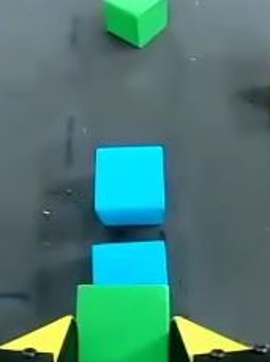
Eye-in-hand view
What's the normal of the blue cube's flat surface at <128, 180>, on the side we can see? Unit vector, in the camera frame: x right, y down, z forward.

(-0.02, -0.36, -0.93)

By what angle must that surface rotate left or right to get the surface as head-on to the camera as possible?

turn it 2° right

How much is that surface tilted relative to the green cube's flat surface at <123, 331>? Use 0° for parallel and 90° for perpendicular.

3°

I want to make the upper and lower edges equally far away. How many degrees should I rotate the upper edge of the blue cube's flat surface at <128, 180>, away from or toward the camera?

turn it 21° toward the camera

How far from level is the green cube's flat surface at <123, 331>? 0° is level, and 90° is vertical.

4°

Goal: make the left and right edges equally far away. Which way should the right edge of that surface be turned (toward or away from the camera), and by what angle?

turn it 3° away from the camera

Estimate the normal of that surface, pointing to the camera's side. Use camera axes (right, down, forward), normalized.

(-0.02, -0.41, -0.91)

